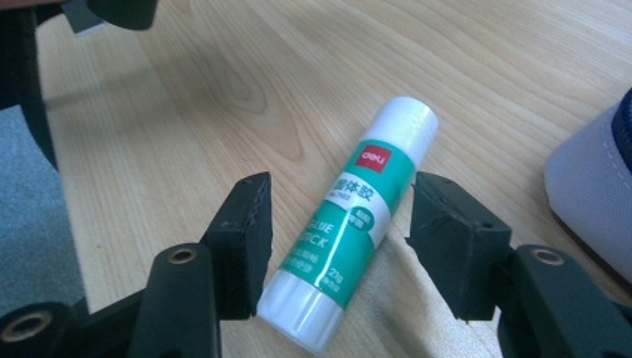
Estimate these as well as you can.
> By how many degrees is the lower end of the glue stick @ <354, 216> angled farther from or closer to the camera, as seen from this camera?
closer by 23°
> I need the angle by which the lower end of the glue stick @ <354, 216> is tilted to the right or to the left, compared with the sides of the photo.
left by 29°
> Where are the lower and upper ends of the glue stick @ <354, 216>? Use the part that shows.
<288, 336> and <418, 101>
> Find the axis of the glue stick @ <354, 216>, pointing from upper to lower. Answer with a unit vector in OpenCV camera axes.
[-0.50, 0.78, -0.37]
